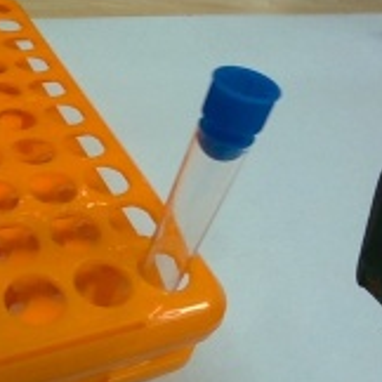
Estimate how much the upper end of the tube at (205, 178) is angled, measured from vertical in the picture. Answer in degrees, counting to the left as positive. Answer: -23
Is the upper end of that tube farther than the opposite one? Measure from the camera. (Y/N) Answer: N
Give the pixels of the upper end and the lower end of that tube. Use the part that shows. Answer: (252, 69) and (158, 284)
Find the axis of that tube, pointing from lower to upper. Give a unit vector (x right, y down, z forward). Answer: [0.29, -0.71, -0.64]
